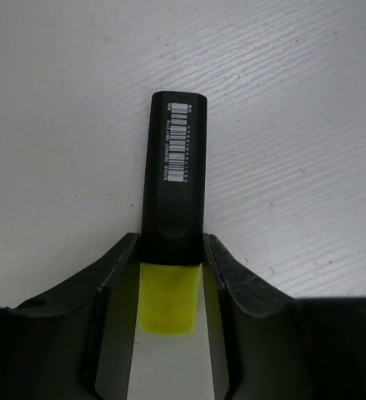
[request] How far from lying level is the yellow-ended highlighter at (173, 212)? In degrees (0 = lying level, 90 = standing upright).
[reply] 1 degree
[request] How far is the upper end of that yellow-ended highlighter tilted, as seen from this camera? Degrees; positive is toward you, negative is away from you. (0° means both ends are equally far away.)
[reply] 7
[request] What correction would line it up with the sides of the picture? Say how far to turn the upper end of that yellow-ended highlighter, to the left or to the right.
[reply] turn it 4 degrees left
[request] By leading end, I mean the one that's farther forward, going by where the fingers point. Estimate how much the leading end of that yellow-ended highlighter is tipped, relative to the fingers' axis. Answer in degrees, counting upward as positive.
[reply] 43
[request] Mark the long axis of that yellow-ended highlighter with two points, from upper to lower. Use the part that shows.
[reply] (182, 92) and (165, 334)
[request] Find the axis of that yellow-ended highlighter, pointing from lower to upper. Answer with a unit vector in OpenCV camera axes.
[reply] [0.07, -1.00, -0.06]
